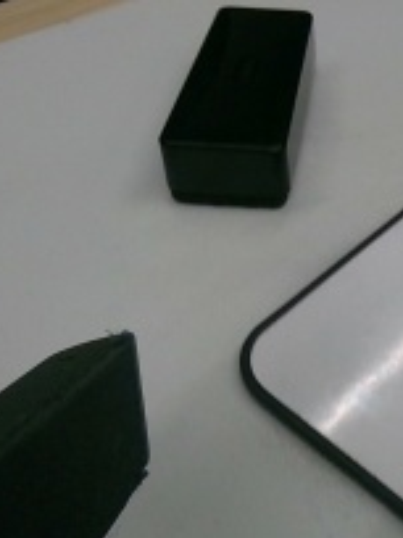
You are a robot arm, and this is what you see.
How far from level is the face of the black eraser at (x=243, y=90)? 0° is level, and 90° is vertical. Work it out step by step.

Normal (right, down, forward): x=-0.19, y=-0.68, z=-0.71
Up: x=-0.17, y=-0.69, z=-0.70
Result: 2 degrees

